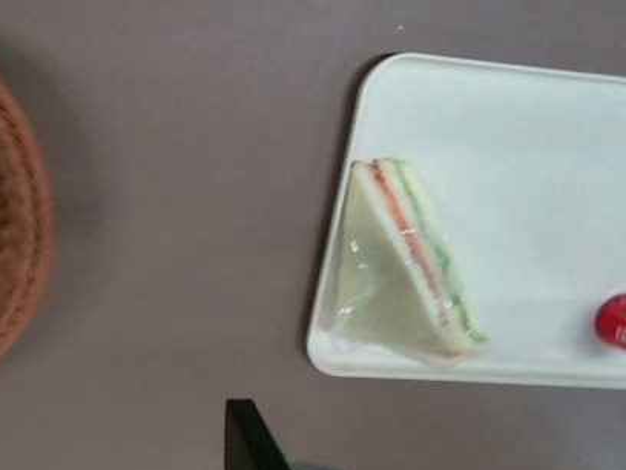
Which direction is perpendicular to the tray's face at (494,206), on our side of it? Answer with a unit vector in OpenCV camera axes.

x=0.35, y=0.34, z=-0.87

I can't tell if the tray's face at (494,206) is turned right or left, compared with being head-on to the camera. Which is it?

Right.

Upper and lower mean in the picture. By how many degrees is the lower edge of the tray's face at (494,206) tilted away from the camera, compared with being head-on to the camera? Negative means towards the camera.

21

